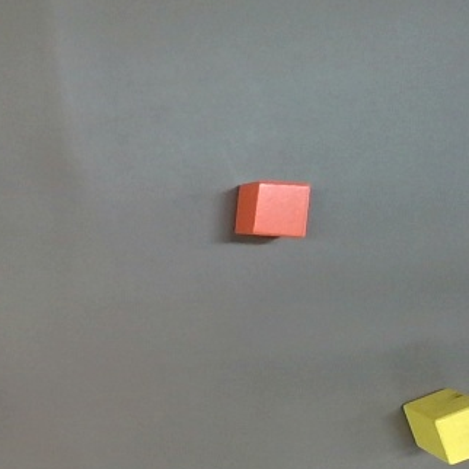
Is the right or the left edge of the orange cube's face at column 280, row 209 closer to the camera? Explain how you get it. Normal (right, down, forward): [0.35, -0.02, -0.93]
Result: Left.
